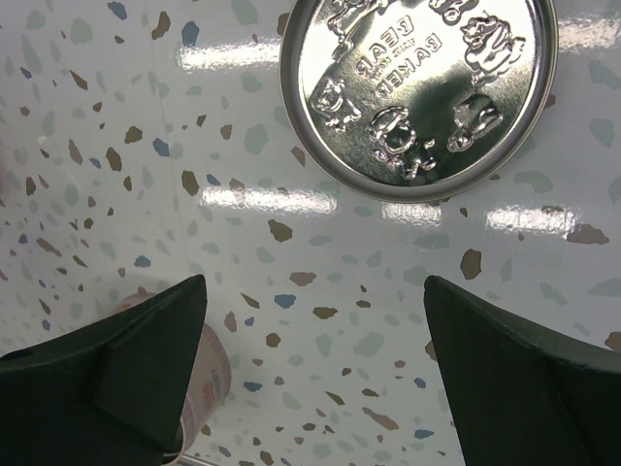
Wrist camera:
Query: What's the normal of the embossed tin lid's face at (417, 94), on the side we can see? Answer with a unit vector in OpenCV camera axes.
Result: (-0.35, 0.34, -0.88)
